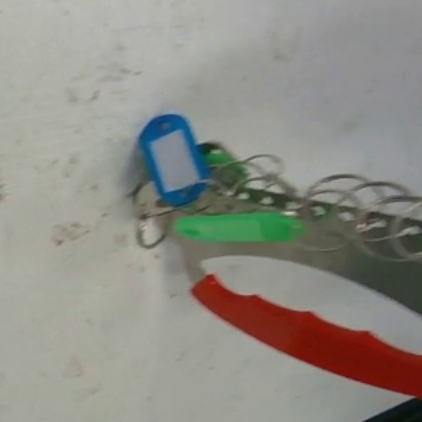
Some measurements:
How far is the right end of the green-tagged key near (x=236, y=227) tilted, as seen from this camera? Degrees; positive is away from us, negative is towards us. -43
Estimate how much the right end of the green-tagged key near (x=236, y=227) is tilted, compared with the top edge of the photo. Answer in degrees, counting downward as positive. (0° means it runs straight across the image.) 0
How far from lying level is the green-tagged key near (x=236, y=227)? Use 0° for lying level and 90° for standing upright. 72 degrees.
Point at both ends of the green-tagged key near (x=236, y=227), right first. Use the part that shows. (x=303, y=226) and (x=174, y=227)
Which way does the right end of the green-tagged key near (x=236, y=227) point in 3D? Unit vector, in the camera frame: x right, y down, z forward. [0.72, -0.02, -0.70]
